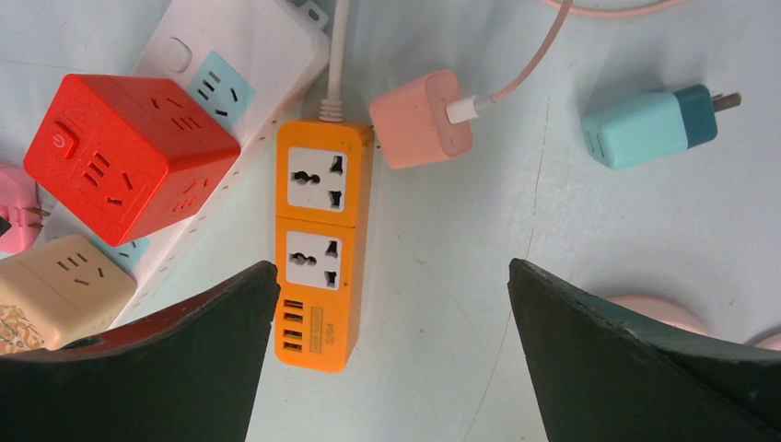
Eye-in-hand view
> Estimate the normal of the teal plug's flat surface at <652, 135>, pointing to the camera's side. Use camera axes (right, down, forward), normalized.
x=-0.30, y=0.35, z=-0.89
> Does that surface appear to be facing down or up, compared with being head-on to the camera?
down
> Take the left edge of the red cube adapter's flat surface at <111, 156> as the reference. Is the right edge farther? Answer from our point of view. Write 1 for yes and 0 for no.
0
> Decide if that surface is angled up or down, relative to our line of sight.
down
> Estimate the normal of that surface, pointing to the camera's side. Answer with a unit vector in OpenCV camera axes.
x=-0.18, y=0.29, z=-0.94
